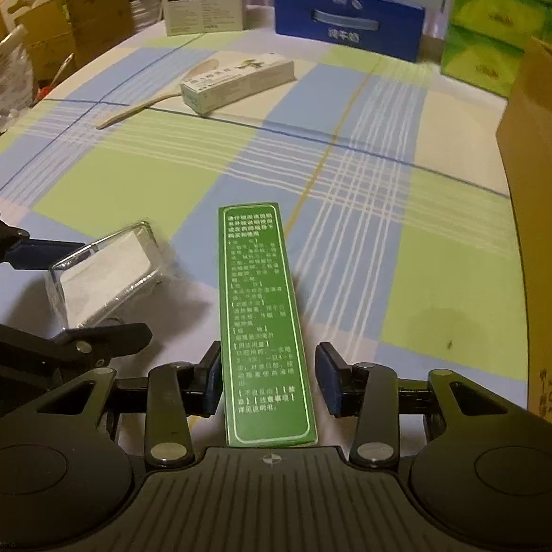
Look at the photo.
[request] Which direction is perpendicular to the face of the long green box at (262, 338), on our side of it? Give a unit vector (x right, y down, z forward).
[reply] (0.01, -0.58, -0.81)
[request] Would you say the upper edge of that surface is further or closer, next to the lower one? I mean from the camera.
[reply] further
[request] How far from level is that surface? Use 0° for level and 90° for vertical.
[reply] 2 deg
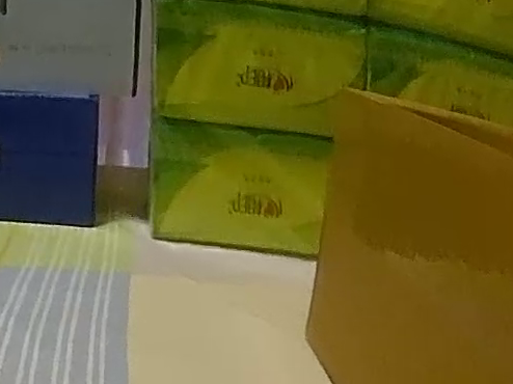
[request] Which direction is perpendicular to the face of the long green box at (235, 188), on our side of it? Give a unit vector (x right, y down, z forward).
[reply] (0.12, 0.20, -0.97)
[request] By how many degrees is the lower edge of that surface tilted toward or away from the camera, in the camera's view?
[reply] 11 deg away from the camera
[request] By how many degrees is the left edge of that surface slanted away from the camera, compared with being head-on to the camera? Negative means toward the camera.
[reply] -6
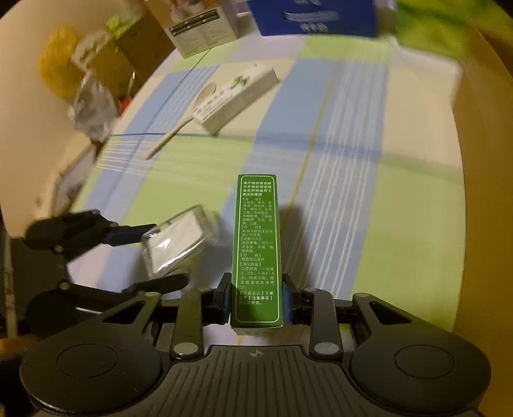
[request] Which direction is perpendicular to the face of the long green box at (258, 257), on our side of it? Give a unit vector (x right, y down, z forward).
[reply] (0.03, -0.50, -0.87)
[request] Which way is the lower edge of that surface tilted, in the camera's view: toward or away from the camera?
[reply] toward the camera
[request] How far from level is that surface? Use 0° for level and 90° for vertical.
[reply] 21 deg
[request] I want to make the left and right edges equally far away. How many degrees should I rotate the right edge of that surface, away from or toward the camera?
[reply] turn it 2 deg toward the camera
